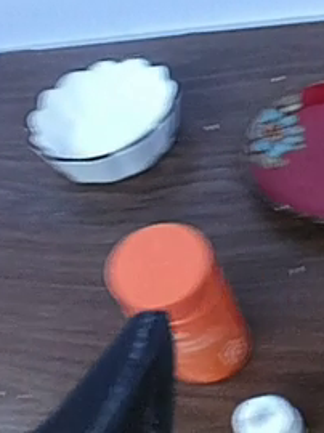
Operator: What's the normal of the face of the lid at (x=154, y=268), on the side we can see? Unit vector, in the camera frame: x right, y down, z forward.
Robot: x=-0.28, y=-0.60, z=-0.75
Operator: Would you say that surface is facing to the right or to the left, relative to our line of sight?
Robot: To the left
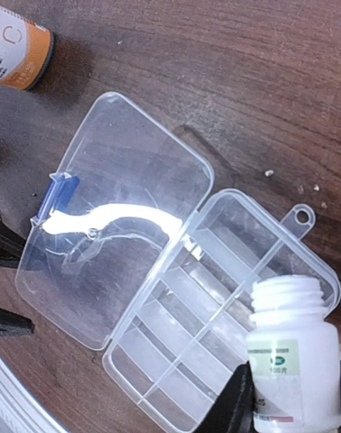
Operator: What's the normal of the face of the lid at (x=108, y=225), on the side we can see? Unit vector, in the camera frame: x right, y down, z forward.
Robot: x=-0.55, y=0.04, z=-0.83
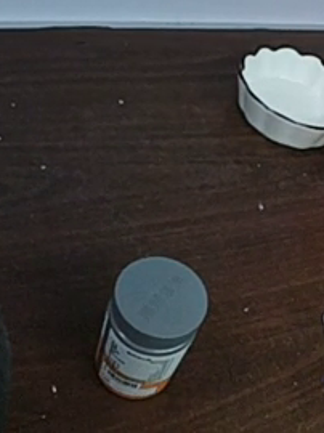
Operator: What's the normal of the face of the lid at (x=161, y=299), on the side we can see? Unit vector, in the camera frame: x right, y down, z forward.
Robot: x=0.19, y=-0.58, z=-0.79
